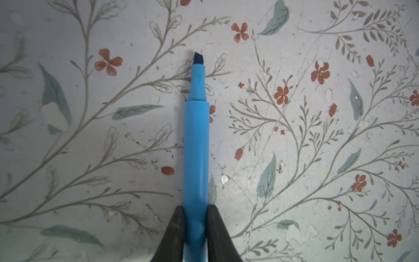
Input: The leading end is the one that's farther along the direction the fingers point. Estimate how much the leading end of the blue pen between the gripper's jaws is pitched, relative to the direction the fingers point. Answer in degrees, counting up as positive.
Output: 64
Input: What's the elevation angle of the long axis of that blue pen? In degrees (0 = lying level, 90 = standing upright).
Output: 4°
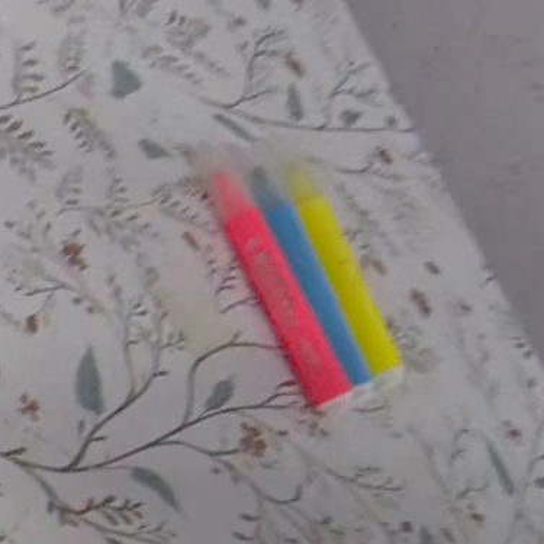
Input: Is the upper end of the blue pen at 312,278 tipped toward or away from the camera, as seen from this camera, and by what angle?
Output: away from the camera by 22°
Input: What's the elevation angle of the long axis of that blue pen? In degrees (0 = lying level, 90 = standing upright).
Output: 2°
